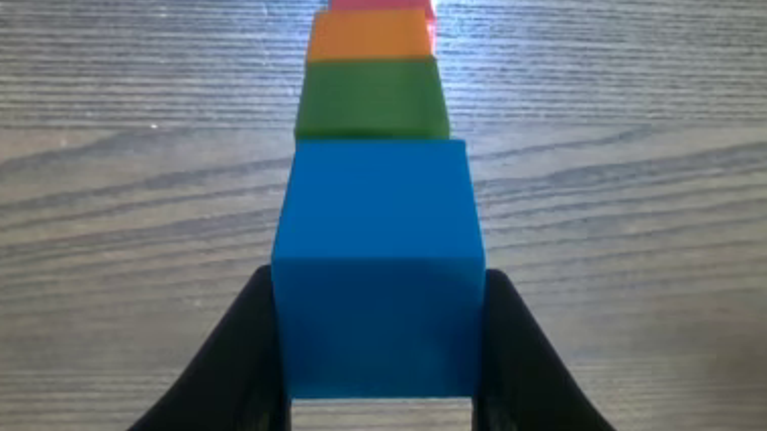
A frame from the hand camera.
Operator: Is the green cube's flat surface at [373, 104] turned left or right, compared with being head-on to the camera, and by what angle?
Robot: 9 degrees left
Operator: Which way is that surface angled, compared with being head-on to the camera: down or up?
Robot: up
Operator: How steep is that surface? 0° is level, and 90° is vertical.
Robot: 78 degrees
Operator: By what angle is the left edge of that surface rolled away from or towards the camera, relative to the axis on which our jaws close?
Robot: 5 degrees away from the camera
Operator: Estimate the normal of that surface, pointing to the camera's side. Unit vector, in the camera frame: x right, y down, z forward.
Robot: x=-0.09, y=-0.64, z=-0.76
